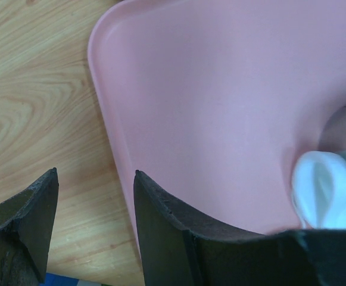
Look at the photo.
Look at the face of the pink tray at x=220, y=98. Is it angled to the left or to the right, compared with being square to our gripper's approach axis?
left
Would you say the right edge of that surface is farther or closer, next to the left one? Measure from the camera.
farther
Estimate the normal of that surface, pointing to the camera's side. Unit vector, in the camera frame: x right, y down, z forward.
(0.12, 0.10, -0.99)
